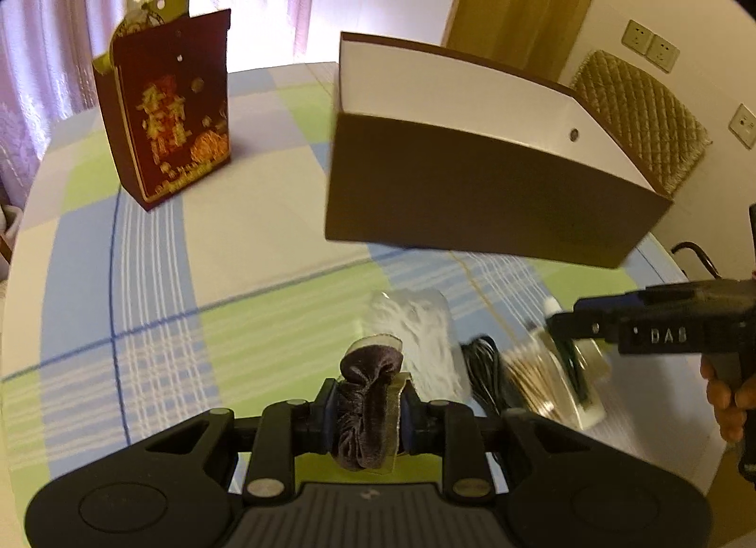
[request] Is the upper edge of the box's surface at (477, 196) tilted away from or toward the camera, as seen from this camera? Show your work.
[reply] Normal (right, down, forward): (0.07, 0.80, -0.59)
Result: toward
